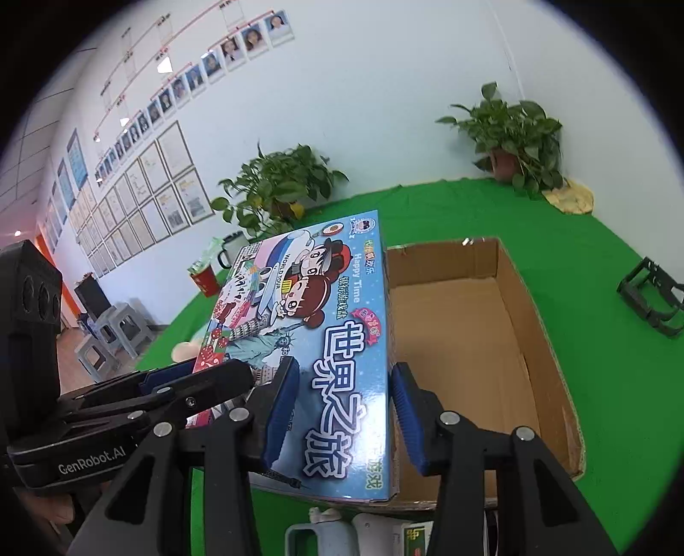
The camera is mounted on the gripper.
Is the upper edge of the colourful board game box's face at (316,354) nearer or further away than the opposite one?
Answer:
Further away.
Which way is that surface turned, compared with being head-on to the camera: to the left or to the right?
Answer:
Left.
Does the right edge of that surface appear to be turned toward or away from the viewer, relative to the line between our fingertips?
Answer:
Toward.
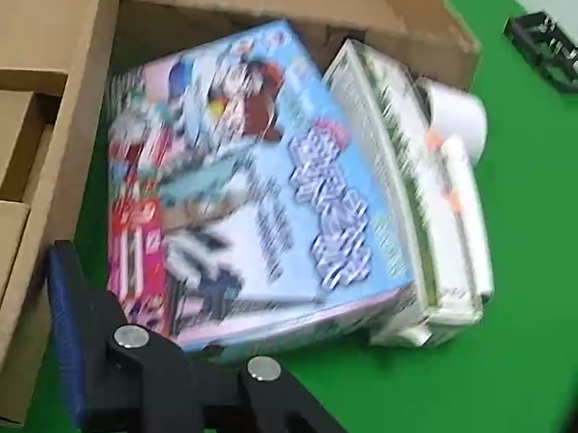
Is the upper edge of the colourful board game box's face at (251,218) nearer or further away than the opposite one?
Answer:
Further away.
